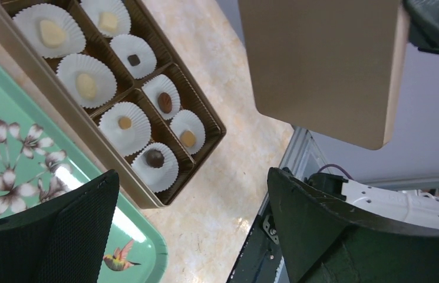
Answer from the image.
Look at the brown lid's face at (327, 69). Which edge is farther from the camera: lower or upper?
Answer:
the lower edge
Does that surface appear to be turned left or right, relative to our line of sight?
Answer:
left
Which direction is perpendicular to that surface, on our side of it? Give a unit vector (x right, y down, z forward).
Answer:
[-0.65, 0.55, -0.53]
